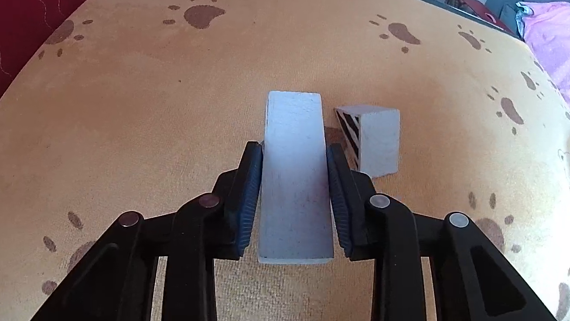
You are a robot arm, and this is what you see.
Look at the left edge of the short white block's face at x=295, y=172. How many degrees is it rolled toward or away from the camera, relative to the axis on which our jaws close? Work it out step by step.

Normal (right, down, forward): x=0.10, y=-0.41, z=-0.91
Line between the fingertips: x=1.00, y=0.01, z=-0.01
Result: 6 degrees toward

